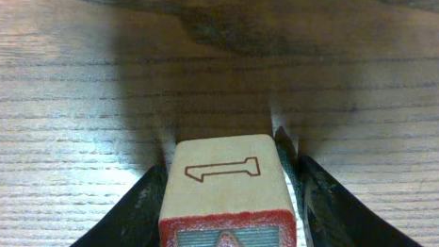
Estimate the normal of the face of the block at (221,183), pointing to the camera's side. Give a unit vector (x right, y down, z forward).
[-0.11, -0.83, -0.54]
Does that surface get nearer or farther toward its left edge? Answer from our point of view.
Farther.
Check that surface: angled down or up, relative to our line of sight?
Up.
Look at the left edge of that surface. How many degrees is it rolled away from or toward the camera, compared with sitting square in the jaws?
Away by 6°.
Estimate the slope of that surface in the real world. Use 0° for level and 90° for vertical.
86°.
